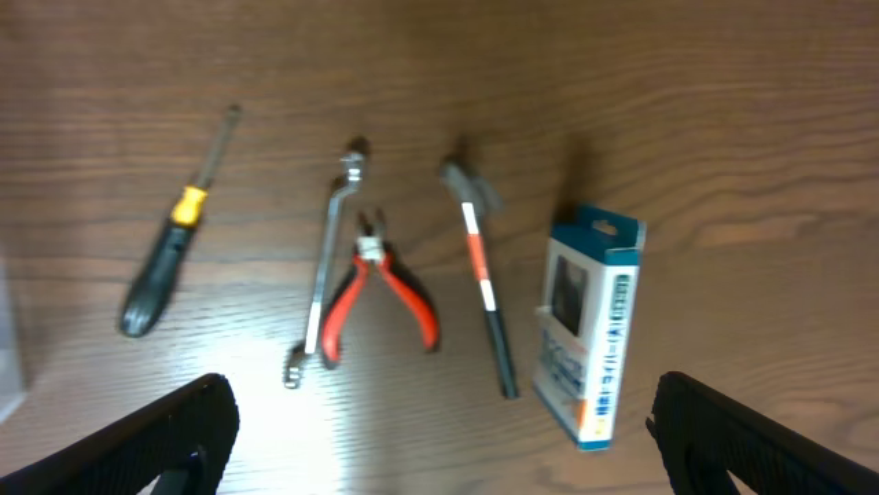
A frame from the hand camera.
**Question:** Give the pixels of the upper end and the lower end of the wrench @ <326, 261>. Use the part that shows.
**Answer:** <354, 139> and <296, 389>

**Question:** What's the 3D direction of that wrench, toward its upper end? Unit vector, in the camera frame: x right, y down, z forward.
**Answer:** (0.28, -0.93, -0.24)

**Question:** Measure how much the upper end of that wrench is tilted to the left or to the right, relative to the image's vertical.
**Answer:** To the right by 13°.

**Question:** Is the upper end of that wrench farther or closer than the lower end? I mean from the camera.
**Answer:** Closer.

